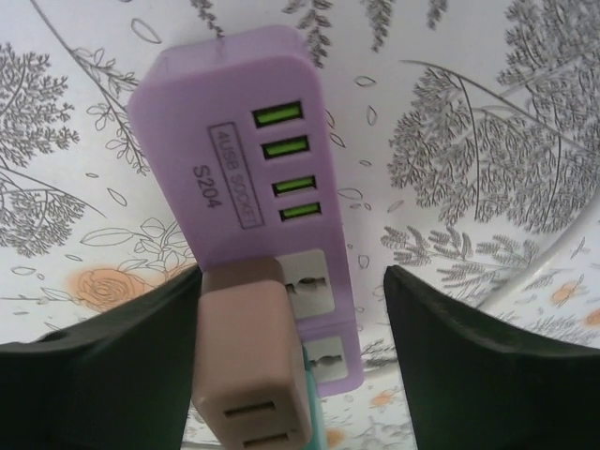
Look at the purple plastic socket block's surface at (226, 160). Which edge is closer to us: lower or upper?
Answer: upper
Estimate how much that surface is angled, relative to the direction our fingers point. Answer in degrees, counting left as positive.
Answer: -7
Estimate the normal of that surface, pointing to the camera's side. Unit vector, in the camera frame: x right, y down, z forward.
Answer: [0.12, 0.59, -0.80]
